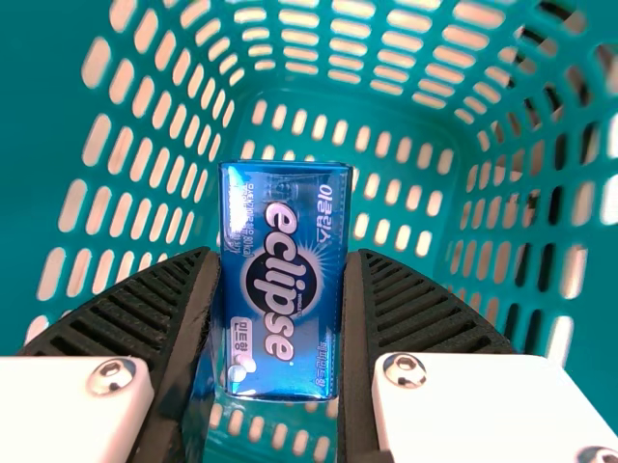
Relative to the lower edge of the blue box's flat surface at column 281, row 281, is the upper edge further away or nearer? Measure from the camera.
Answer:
nearer
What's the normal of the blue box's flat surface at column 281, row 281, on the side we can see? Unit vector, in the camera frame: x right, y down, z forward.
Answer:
(-0.01, 0.18, -0.98)
